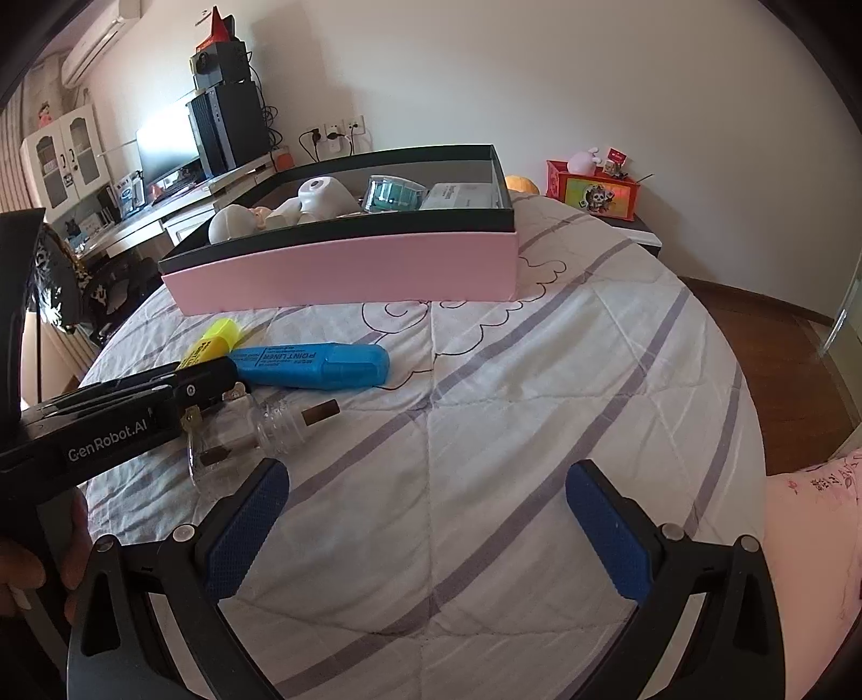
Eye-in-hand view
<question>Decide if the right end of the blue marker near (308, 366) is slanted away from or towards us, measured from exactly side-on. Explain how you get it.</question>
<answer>Ends: right (389, 368); left (228, 364)
Axis, left to right (right, down, forward): x=0.98, y=0.01, z=-0.18
Result: towards</answer>
